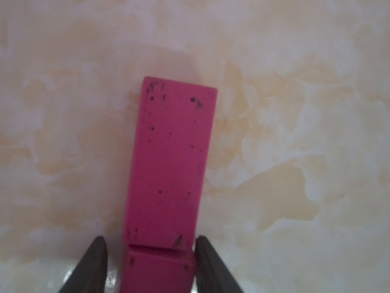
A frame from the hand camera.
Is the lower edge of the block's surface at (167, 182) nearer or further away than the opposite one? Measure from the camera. Further away.
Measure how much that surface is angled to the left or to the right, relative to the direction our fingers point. To the right by 2 degrees.
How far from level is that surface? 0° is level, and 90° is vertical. 3 degrees.
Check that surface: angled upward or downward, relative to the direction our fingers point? Upward.
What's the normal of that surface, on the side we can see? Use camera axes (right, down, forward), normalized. x=0.23, y=0.16, z=-0.96
